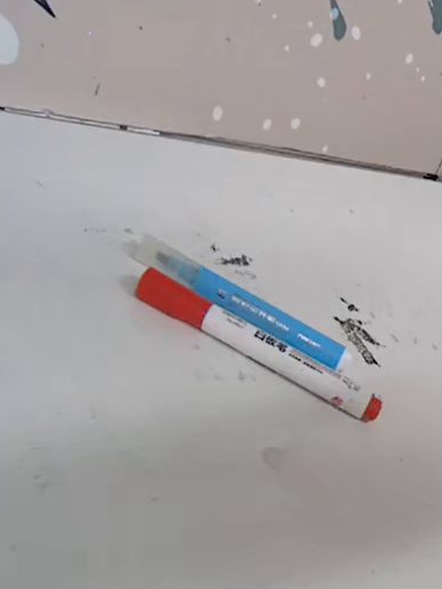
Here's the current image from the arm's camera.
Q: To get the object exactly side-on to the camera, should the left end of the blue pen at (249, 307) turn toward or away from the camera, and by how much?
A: turn it toward the camera by 15 degrees
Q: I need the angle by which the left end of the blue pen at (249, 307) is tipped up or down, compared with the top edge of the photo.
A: up by 30 degrees
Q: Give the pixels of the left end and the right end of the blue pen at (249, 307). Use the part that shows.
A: (143, 246) and (345, 362)
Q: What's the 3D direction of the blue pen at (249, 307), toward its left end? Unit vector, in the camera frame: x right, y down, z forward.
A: x=-0.85, y=-0.45, z=0.28
